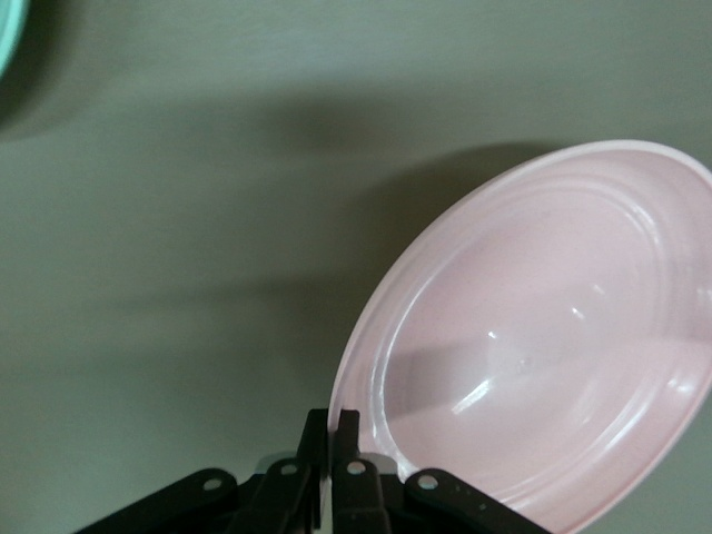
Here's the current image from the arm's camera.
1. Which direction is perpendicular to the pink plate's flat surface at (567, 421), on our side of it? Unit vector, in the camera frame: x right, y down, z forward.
(0.07, 0.33, -0.94)
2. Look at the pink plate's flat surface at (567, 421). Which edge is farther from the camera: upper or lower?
Lower.
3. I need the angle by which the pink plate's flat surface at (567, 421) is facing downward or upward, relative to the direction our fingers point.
15° down.
